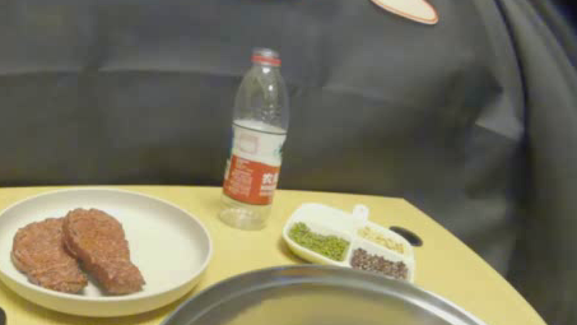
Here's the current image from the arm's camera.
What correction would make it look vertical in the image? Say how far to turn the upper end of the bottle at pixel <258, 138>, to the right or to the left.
Turn it 7° left
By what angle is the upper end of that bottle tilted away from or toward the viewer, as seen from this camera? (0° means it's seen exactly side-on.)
1° toward
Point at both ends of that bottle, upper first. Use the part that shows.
<265, 48> and <241, 228>
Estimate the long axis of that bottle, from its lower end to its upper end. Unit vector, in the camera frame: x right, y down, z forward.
(0.19, -0.98, -0.07)
